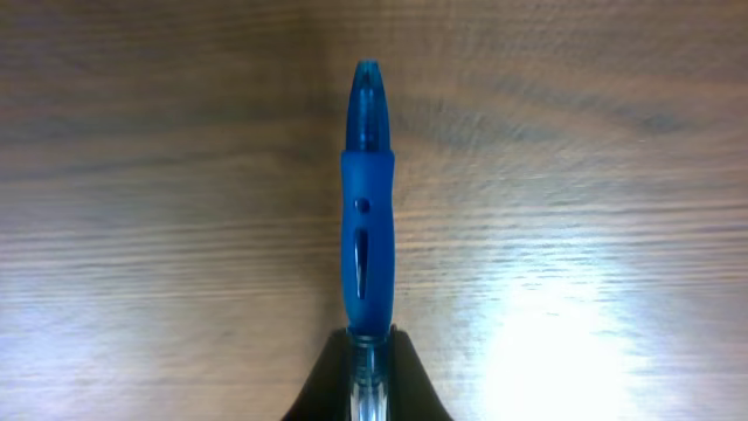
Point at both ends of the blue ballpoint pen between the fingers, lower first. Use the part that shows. (367, 420) and (369, 61)
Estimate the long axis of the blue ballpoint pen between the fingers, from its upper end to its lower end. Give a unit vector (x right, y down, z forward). [-0.01, 1.00, 0.08]
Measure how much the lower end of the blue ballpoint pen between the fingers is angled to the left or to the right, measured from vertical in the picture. 0°
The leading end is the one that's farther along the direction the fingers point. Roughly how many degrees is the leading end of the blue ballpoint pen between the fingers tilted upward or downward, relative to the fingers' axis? 70° up
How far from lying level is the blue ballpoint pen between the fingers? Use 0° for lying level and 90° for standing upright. 12°
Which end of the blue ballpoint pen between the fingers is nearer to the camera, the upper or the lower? upper
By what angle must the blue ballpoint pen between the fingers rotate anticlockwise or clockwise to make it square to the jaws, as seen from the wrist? 0°
